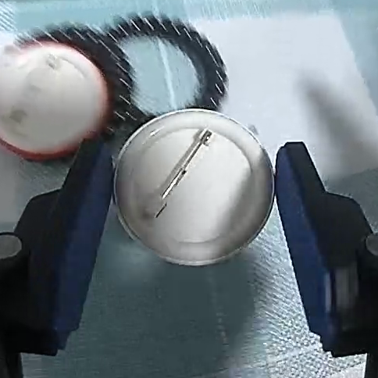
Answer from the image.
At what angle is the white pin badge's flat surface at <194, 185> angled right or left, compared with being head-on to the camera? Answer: right by 2 degrees
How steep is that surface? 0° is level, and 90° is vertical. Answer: 10 degrees
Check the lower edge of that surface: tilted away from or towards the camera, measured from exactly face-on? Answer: towards
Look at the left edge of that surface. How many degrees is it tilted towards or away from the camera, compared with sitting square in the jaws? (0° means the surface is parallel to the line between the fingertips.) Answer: 0 degrees
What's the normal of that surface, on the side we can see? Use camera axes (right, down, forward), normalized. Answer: x=0.02, y=-0.22, z=-0.97
